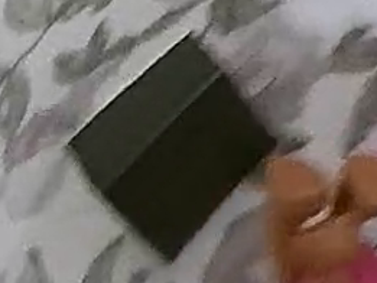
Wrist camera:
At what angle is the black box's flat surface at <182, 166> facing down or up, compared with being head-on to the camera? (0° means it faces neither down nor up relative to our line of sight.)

down by 29°

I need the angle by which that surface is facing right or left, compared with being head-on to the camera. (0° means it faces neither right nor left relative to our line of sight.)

right by 27°

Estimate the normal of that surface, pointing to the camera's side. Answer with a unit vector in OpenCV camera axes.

x=0.40, y=0.43, z=-0.81

